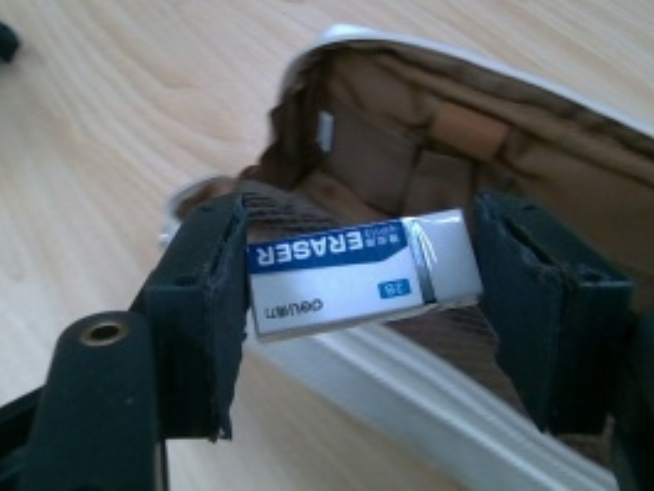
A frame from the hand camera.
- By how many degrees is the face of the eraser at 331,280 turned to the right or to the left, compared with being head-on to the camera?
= 1 deg left
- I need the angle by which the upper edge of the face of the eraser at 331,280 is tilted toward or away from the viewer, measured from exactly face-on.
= 8 deg away
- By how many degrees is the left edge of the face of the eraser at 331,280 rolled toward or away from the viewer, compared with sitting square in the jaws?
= 4 deg away
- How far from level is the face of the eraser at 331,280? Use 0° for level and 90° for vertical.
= 14 deg
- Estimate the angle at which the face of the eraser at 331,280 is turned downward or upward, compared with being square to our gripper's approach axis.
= 35 deg up
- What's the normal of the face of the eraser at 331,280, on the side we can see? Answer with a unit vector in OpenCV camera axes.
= [-0.03, -0.21, -0.98]
